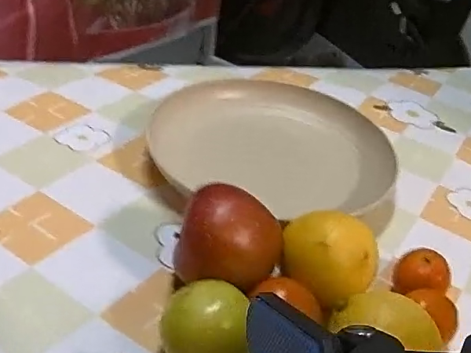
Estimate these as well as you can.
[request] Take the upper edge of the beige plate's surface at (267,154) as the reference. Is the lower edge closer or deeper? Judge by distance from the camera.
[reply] closer
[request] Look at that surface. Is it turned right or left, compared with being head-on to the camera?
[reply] right
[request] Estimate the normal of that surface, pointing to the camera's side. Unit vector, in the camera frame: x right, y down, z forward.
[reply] (0.18, -0.78, -0.60)
